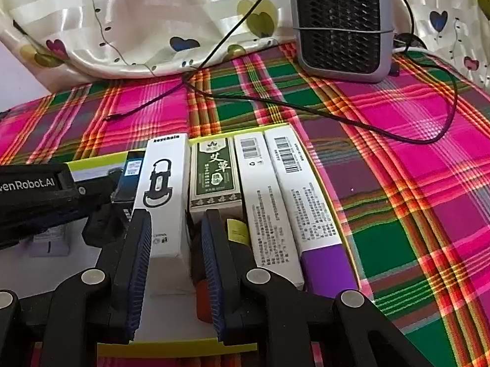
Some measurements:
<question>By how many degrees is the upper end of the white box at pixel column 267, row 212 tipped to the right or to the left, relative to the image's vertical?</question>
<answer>14° to the left</answer>
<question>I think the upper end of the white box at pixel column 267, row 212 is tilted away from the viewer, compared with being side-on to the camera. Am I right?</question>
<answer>yes</answer>
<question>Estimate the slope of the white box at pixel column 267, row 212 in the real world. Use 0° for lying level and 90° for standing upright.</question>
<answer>0°</answer>
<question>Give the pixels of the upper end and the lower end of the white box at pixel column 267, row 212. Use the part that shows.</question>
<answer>column 245, row 133 and column 285, row 292</answer>
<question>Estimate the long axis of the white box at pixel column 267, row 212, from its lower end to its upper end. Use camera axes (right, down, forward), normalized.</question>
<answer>[-0.15, -0.68, 0.72]</answer>
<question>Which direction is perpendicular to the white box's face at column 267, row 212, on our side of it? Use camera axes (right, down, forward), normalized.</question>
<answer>[-0.08, -0.72, -0.69]</answer>
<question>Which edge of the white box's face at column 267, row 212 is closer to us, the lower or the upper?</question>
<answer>the lower edge</answer>
